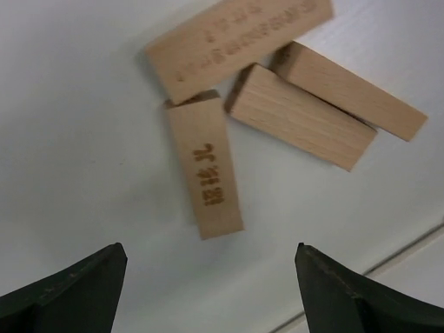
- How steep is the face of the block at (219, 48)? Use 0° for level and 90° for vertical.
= 3 degrees
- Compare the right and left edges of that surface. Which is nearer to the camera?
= left
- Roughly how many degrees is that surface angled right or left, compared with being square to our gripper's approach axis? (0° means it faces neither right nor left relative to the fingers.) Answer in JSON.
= {"direction": "right", "degrees": 10}
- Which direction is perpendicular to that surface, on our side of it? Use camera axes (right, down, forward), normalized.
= x=0.16, y=0.40, z=-0.90
